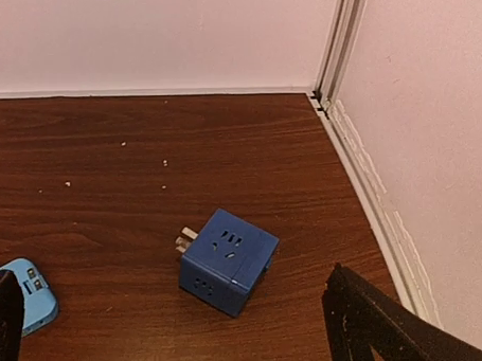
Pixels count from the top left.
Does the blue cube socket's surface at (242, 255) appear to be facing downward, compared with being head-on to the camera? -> no
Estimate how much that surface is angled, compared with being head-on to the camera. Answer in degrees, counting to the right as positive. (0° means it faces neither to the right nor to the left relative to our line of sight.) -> 10
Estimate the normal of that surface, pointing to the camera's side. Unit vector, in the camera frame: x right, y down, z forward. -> (0.14, -0.63, -0.76)
